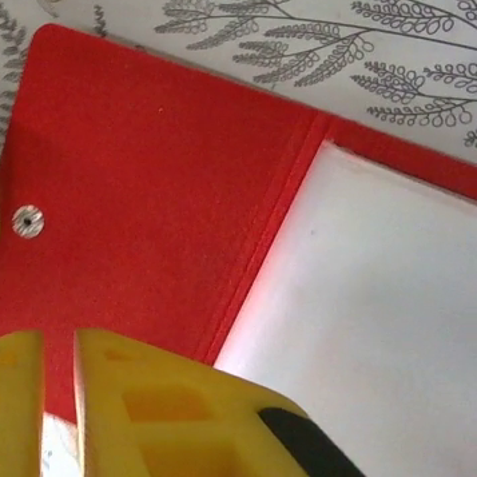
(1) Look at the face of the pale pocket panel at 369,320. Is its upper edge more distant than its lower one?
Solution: no
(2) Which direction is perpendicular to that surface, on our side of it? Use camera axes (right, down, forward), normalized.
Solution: x=-0.25, y=0.24, z=-0.94
